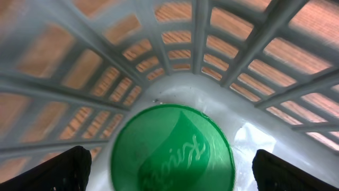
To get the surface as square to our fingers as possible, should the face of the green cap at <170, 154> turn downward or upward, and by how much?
turn it down by 35°

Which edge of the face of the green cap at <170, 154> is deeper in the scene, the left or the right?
left

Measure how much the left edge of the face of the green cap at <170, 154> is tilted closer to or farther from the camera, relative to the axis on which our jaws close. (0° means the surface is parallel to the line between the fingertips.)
farther by 10°

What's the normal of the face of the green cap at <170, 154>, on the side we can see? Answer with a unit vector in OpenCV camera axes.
(-0.17, -0.16, -0.97)

